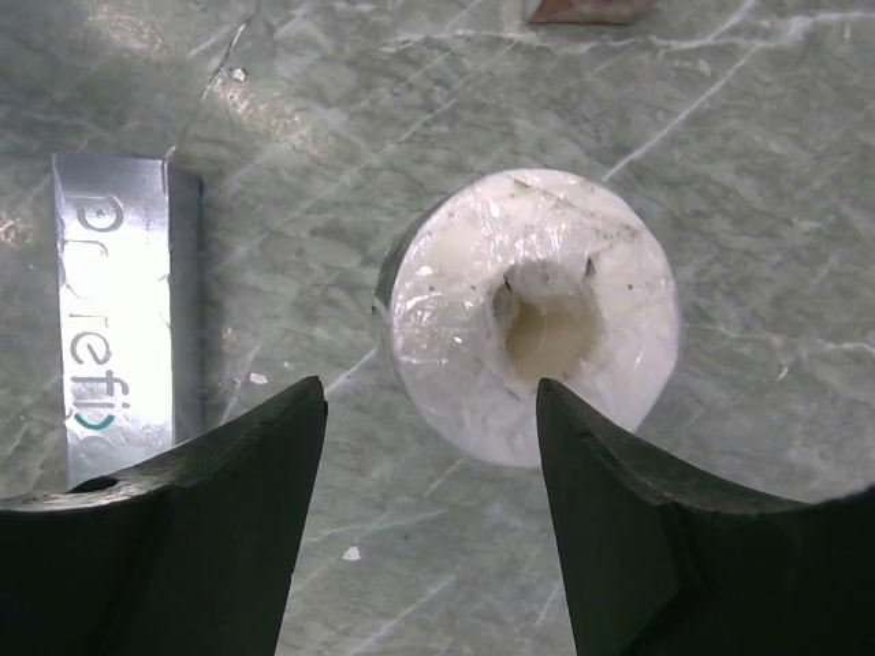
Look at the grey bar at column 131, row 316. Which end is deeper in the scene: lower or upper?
lower
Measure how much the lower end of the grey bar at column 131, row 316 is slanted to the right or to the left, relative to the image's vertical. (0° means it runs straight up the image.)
2° right
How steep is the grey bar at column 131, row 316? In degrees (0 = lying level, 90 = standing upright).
0°
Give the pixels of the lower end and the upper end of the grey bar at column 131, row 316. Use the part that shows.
column 136, row 477 and column 127, row 153
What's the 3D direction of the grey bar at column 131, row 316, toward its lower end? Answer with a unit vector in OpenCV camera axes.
[-0.05, 0.99, 0.15]
